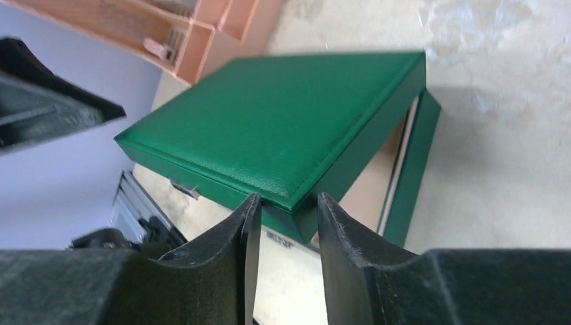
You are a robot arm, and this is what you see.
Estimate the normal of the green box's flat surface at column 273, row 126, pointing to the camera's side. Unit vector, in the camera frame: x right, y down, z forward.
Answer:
[-0.33, -0.73, -0.60]
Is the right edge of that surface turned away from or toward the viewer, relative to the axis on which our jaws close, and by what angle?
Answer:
Toward the viewer by 18 deg.
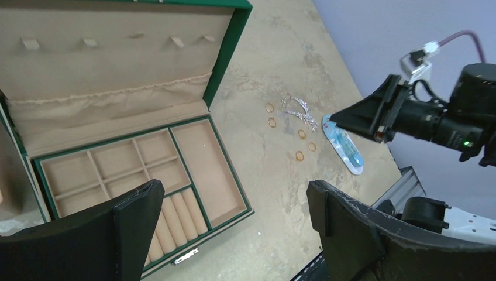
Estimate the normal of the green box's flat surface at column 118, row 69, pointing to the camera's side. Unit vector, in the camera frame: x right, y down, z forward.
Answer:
[0.54, 0.78, -0.31]
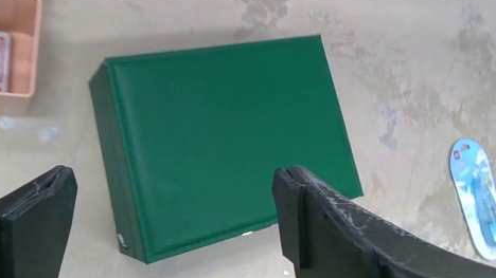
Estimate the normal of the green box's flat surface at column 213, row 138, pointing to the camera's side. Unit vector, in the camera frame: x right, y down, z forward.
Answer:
[0.46, -0.14, -0.88]
